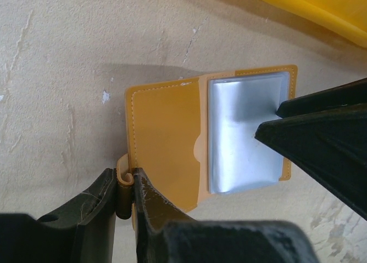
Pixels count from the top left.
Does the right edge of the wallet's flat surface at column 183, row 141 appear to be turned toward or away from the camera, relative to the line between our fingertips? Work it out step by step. Normal (right, down, forward): [0.67, 0.20, -0.71]
Line between the fingertips: [0.98, 0.01, 0.20]
Result: away
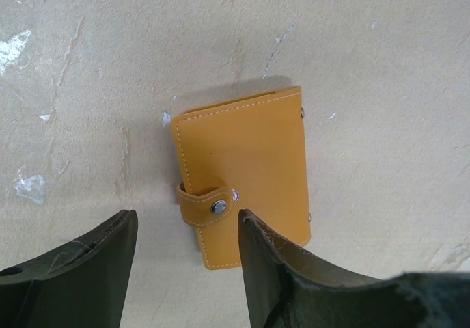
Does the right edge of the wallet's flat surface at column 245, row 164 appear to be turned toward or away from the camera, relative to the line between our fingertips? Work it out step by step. Normal (right, down, forward): [0.35, 0.29, -0.89]
Line between the fingertips: [0.99, 0.01, 0.12]
Result: away
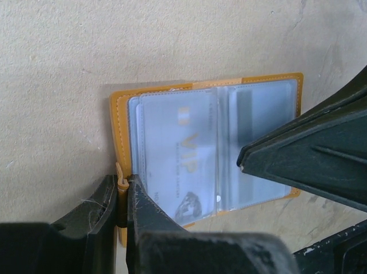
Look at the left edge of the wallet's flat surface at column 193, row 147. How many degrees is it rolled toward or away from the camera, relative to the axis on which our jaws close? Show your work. Normal (right, down, forward): [0.55, 0.16, -0.82]
Line between the fingertips: [0.98, 0.01, 0.19]
Result: 23° toward
